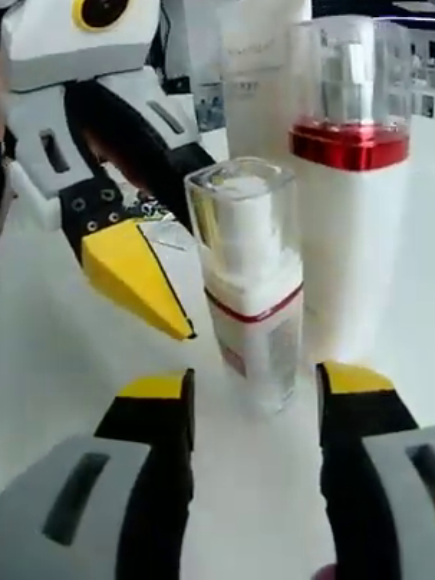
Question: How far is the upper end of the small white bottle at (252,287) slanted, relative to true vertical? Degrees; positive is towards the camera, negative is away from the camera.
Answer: -6

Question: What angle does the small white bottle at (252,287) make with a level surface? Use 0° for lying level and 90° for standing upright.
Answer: 84 degrees

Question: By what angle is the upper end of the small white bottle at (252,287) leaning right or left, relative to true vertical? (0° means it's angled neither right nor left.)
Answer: 0 degrees

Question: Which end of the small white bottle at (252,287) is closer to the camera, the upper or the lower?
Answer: the upper end

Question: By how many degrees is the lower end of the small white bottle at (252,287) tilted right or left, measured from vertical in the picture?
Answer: right by 7 degrees

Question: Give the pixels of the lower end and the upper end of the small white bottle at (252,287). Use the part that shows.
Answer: (268,414) and (238,158)

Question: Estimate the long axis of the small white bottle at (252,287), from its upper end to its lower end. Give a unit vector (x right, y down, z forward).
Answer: x=0.15, y=0.81, z=0.56

